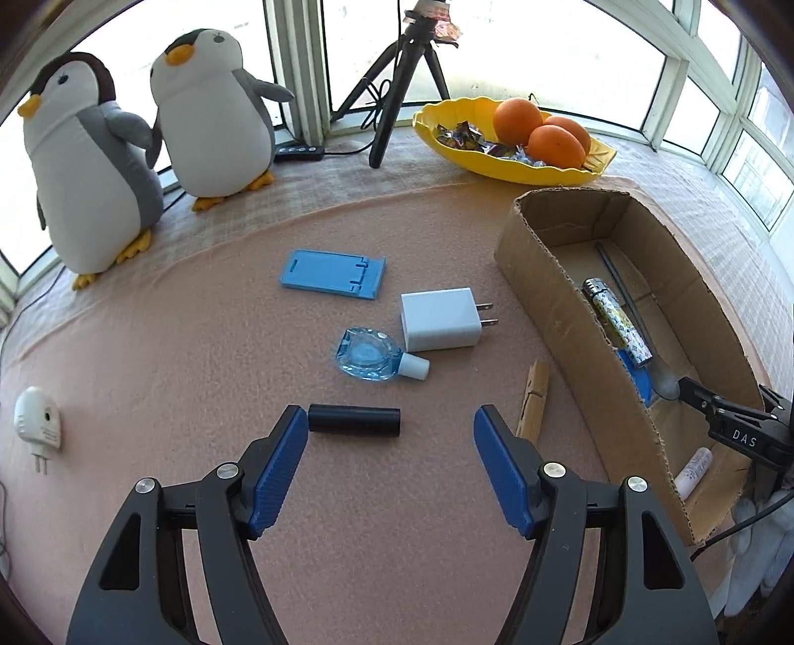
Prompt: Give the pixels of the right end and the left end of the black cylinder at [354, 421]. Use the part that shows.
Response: [400, 424] and [307, 417]

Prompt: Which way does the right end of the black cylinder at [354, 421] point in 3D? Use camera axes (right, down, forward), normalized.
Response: (1.00, 0.05, 0.00)

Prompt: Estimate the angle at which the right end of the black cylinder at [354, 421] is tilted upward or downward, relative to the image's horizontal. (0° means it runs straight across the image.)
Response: 4° down

